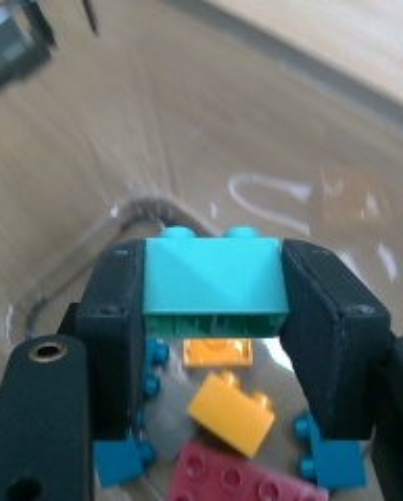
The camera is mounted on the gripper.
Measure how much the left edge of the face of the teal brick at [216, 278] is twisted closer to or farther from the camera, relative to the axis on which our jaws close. closer to the camera by 2 degrees
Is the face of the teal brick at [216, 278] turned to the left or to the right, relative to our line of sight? to the right
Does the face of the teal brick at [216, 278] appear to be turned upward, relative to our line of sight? yes
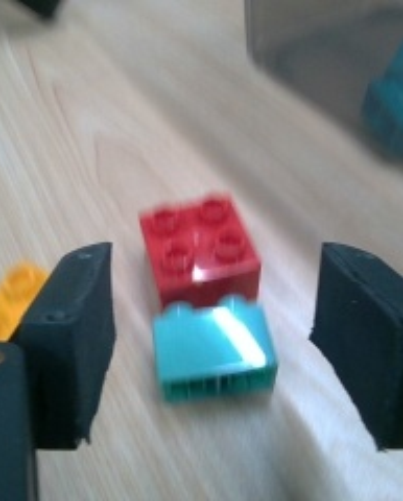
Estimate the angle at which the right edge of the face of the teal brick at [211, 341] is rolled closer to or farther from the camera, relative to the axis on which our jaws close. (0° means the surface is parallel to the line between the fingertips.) closer to the camera by 4 degrees
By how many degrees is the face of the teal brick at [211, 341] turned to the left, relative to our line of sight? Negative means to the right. 0
